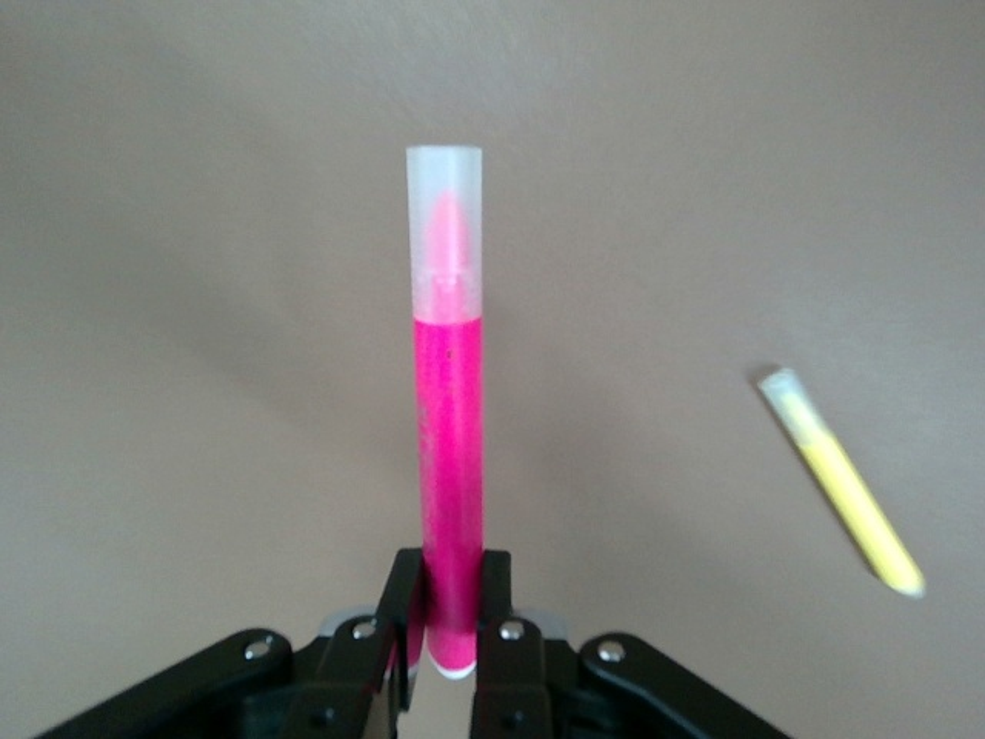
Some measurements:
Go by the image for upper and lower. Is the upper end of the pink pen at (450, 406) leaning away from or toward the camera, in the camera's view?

toward

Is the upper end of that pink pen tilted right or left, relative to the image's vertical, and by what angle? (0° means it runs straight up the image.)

left by 1 degree

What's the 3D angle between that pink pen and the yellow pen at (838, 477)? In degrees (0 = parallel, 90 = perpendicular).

35 degrees

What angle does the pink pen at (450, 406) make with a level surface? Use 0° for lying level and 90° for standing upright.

0 degrees

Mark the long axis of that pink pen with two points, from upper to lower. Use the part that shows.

(445, 146) and (456, 678)

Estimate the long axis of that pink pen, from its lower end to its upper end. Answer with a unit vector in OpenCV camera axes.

[0.00, -0.98, -0.22]

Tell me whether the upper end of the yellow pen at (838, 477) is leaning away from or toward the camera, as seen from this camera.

toward

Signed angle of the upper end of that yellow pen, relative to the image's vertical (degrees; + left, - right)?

32

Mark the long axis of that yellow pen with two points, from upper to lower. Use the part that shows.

(774, 373) and (913, 599)

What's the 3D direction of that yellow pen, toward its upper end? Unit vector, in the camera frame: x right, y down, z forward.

[-0.57, -0.81, -0.14]

